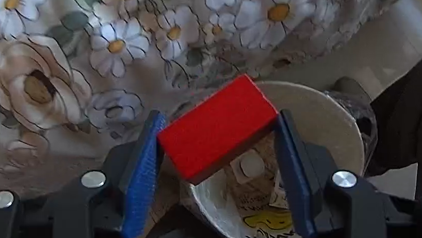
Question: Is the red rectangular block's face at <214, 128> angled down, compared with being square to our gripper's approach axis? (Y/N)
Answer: N

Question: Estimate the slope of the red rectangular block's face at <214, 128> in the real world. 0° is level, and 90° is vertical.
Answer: 5°

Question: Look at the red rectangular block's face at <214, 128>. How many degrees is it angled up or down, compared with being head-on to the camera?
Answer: 12° up

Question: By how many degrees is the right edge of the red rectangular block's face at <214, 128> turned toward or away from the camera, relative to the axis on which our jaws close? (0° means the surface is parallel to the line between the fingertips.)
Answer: 3° toward the camera

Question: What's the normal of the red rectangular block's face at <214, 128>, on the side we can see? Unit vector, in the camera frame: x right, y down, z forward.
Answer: (-0.07, -0.25, -0.97)

